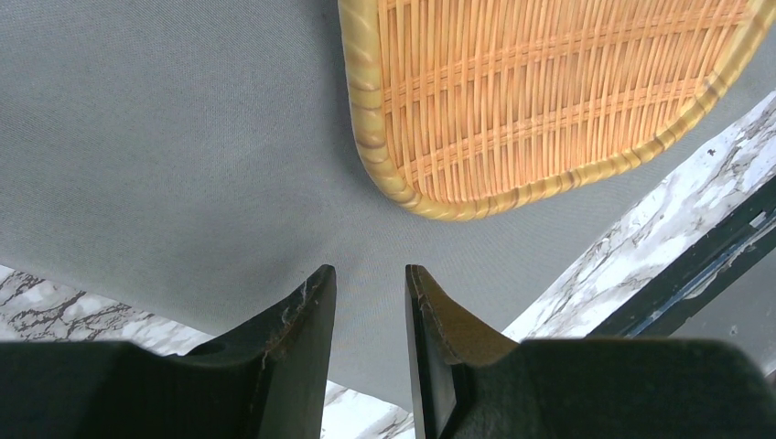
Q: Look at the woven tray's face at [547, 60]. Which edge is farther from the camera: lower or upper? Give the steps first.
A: Normal (right, down, forward): (0.34, 0.47, -0.82)
Result: the lower edge
